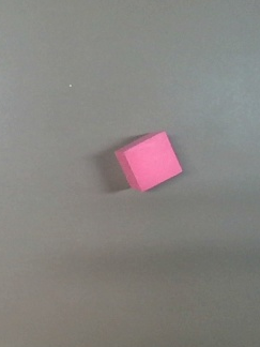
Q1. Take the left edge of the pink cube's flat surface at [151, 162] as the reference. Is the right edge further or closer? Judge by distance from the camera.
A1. Further.

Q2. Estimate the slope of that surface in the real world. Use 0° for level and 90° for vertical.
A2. 4°.

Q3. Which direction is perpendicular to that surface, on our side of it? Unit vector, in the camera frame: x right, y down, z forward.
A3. (0.17, 0.05, -0.98)

